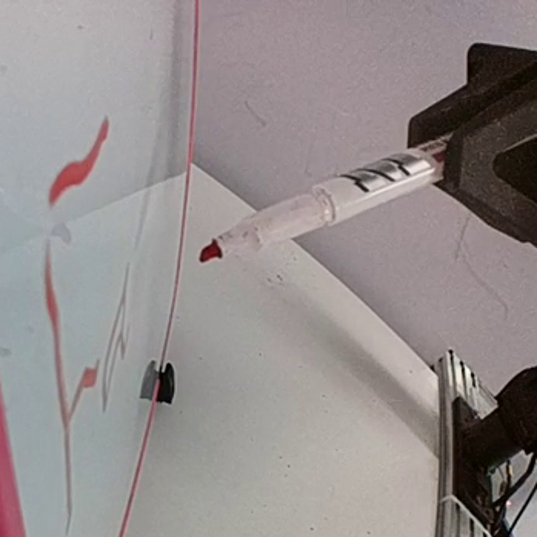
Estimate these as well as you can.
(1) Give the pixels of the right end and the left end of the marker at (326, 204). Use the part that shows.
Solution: (455, 153) and (198, 256)
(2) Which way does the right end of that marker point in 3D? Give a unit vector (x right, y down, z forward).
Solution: (0.87, -0.37, 0.31)
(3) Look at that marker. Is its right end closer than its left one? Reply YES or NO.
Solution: NO
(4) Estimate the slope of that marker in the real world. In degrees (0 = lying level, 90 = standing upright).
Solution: 40 deg
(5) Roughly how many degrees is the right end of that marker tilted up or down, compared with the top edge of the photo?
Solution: up by 22 deg
